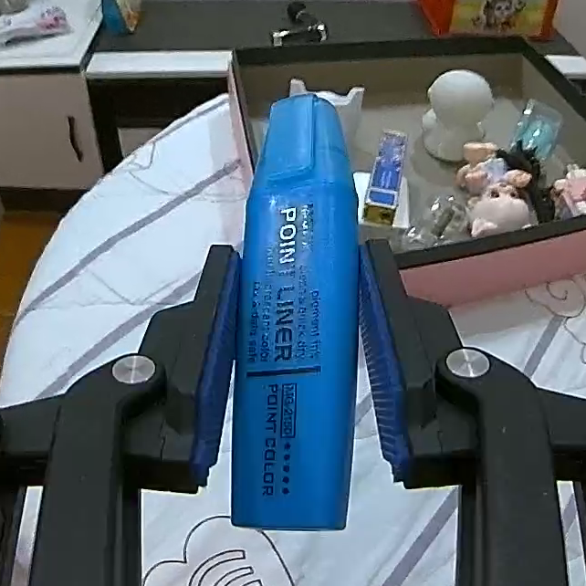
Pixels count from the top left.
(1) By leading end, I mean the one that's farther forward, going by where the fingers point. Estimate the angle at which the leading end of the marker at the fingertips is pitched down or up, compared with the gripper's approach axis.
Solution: 37° up
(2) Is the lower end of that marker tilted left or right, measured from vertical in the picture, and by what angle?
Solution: 2° left
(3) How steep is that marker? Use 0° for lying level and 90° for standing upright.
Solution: 18°
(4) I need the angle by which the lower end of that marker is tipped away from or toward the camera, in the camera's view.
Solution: 20° toward
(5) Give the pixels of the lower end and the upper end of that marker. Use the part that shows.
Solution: column 293, row 532 and column 305, row 89
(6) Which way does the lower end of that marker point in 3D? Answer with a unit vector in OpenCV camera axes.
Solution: [-0.03, 0.94, -0.33]
